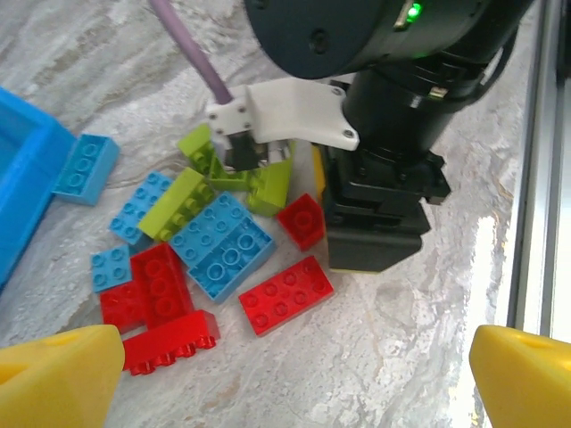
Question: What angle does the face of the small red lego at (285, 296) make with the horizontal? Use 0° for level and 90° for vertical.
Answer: 0°

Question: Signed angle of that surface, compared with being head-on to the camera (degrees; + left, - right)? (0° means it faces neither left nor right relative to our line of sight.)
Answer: 6

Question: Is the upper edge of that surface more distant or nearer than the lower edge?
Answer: More distant

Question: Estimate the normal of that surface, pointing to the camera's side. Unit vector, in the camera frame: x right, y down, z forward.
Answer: (-0.11, -0.39, -0.91)

